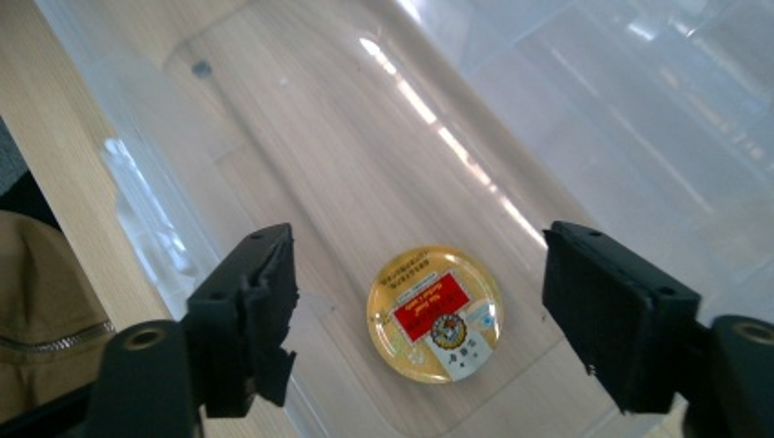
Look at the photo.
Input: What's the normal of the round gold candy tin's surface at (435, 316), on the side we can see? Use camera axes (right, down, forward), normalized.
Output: [-0.05, -0.25, -0.97]
